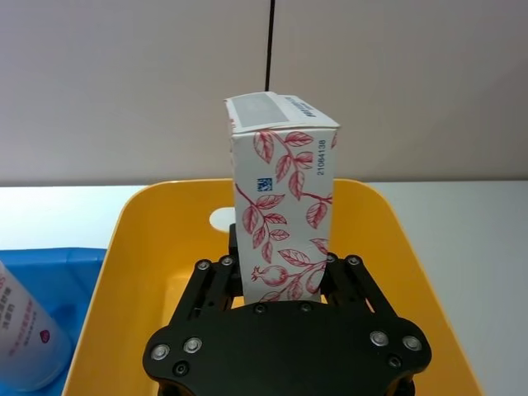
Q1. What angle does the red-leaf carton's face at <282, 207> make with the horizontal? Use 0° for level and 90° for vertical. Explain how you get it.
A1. Normal (right, down, forward): (0.04, 0.50, -0.87)
Up: (0.06, -0.69, -0.72)
Result: 74 deg

